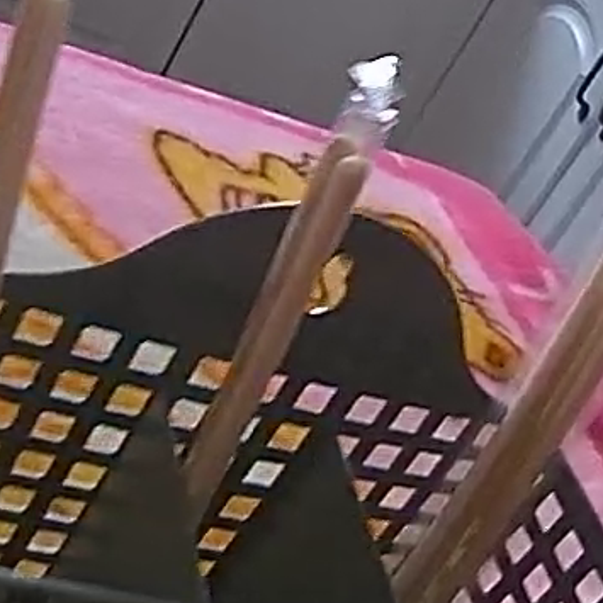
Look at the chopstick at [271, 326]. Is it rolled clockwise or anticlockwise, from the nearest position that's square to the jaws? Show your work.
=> Ends: lower [185, 507]; upper [354, 142]
Axis, upper to lower (right, down, forward): [-0.35, 0.76, 0.55]
Fingers: [-0.06, -0.47, 0.88]
Result: clockwise
